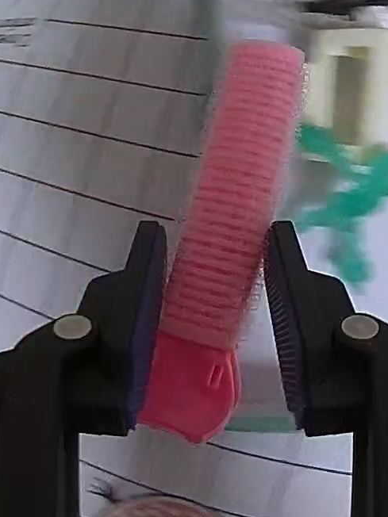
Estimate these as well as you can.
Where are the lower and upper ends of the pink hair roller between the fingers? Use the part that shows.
(x=175, y=439) and (x=272, y=40)
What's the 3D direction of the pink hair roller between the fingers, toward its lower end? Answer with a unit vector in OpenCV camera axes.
x=-0.24, y=0.97, z=-0.07
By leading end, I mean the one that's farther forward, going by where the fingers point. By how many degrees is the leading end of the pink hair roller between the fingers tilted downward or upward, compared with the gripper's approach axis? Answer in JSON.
{"direction": "up", "degrees": 53}
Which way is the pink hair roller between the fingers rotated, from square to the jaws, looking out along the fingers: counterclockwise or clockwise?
CW.
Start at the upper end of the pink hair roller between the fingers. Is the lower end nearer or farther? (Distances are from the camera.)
Nearer.
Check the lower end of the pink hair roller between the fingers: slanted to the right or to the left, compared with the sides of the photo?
Left.
